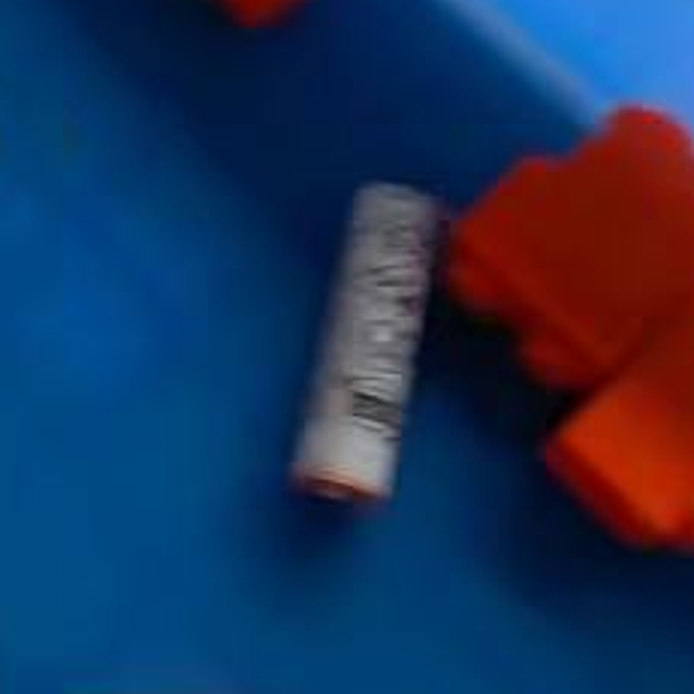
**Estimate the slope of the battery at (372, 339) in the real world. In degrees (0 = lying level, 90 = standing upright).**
0 degrees

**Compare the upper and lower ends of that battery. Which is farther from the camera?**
upper

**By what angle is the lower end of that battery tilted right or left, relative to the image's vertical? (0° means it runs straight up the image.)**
left by 13 degrees

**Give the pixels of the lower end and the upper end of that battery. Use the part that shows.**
(337, 497) and (406, 187)

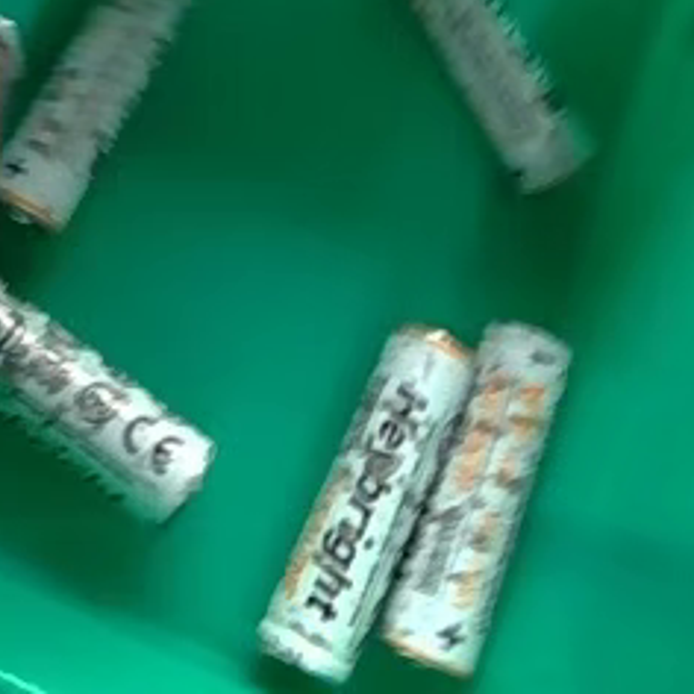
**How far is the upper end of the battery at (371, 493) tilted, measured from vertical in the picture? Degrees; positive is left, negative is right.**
-24

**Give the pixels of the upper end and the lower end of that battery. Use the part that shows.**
(442, 332) and (294, 669)

